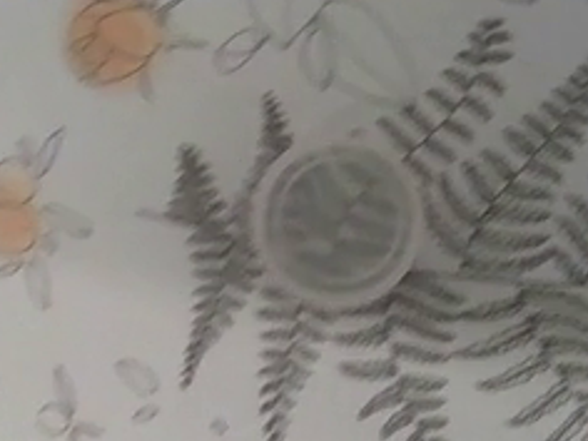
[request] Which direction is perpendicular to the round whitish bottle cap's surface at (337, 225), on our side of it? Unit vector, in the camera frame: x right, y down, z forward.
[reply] (-0.10, 0.05, -0.99)
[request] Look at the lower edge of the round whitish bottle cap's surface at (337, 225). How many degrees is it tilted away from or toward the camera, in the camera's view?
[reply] 3 degrees away.
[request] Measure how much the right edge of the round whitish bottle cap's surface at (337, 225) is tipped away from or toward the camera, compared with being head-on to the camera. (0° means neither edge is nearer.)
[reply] 3 degrees toward.
